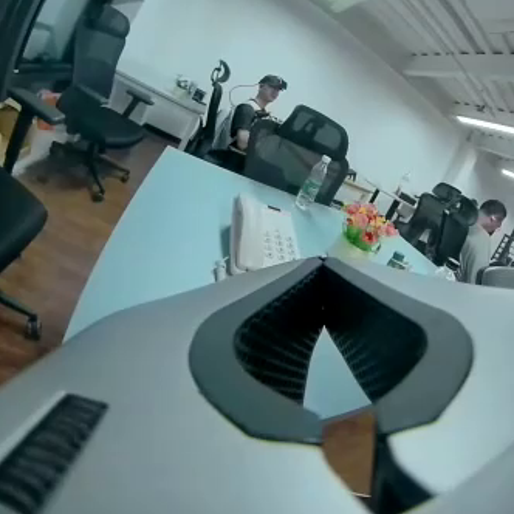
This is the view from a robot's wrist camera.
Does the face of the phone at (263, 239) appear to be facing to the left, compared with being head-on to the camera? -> no
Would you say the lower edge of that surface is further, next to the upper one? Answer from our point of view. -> no
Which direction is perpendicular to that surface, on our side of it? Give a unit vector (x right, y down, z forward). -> x=0.42, y=-0.54, z=-0.73
